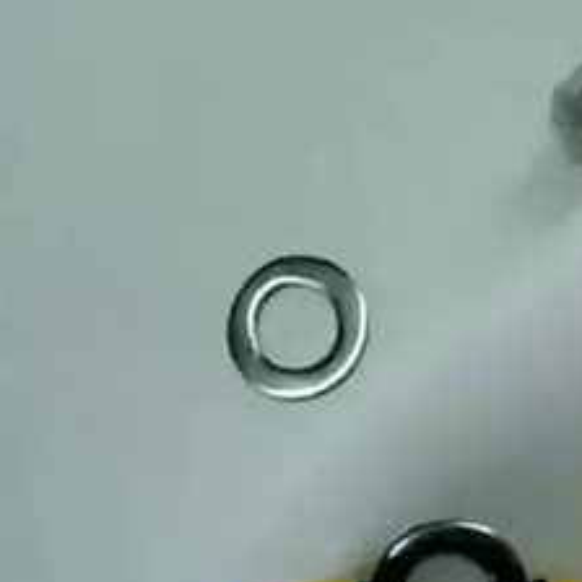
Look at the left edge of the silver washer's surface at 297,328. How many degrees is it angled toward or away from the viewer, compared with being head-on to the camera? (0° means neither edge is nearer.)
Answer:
15° away.
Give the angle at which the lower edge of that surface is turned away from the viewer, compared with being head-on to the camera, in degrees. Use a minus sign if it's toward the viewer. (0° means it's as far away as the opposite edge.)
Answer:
-11
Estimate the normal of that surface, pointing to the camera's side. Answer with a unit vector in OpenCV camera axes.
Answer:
x=-0.27, y=-0.25, z=-0.93
